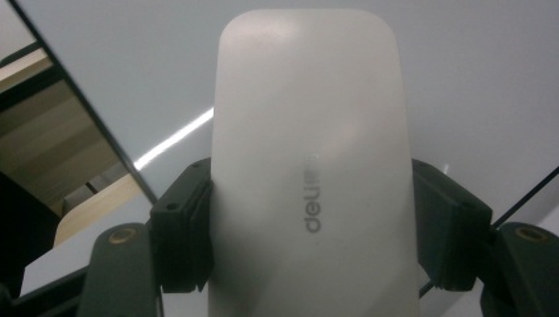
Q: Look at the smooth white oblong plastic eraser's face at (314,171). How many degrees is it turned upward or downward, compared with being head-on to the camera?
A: Up by 10 degrees
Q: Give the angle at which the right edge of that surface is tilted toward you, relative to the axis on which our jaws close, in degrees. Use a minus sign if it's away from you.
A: 1
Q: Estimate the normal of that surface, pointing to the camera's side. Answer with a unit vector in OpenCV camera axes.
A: x=-0.01, y=-0.21, z=-0.98
